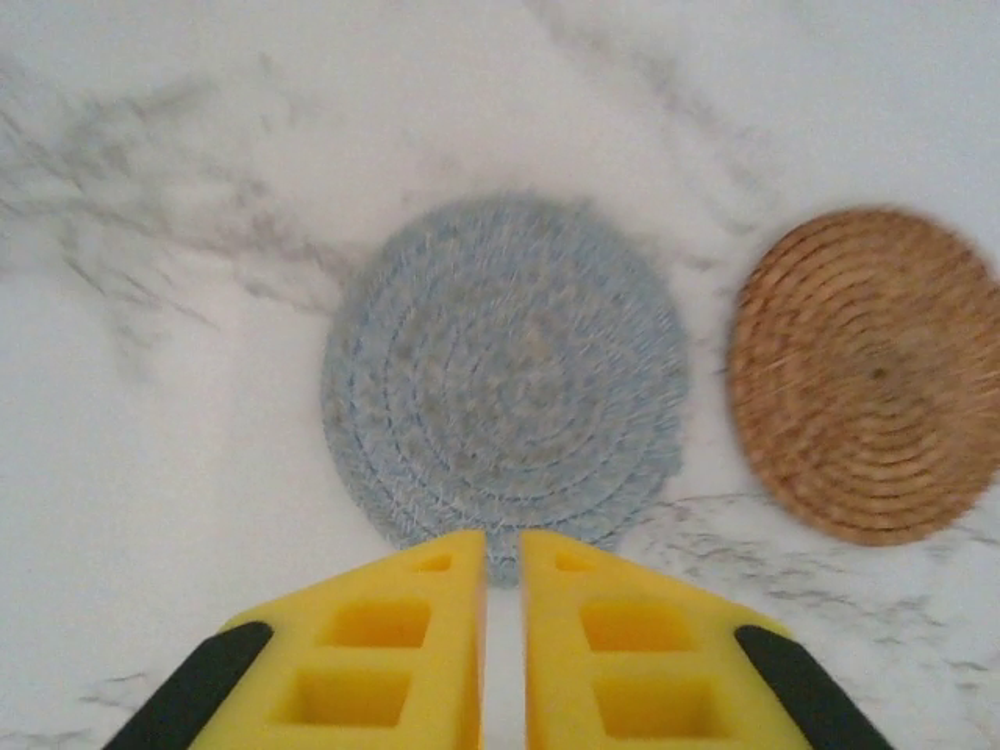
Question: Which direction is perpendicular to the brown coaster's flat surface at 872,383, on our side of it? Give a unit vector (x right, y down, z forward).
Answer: x=0.18, y=-0.02, z=-0.98

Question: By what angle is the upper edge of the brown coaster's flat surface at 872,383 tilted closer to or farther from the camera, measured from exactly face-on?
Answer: farther by 1 deg

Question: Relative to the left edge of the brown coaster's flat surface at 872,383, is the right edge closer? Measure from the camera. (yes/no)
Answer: no

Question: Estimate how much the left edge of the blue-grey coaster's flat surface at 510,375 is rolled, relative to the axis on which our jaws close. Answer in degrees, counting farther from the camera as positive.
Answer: -12

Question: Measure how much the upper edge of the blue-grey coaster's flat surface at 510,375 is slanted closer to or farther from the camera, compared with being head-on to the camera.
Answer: farther by 1 deg

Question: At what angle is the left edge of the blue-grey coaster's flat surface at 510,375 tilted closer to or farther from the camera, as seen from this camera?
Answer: closer by 12 deg

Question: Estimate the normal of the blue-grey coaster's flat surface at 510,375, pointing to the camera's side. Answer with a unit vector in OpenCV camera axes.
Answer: x=0.19, y=-0.01, z=-0.98

